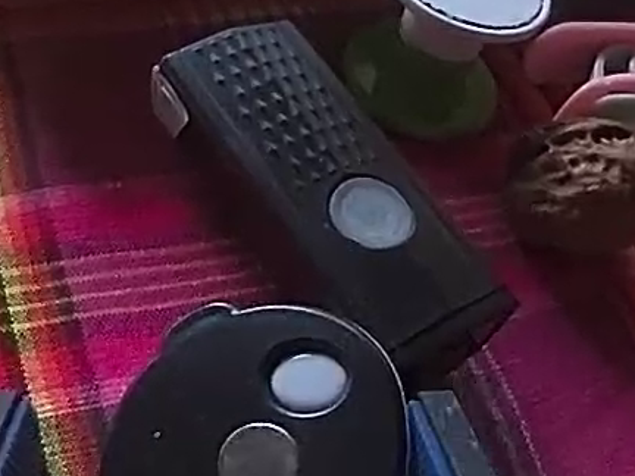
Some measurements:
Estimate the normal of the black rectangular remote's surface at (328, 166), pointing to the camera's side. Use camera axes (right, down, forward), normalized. x=0.23, y=-0.56, z=-0.80
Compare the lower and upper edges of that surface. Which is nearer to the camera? lower
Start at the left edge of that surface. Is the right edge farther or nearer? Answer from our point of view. farther
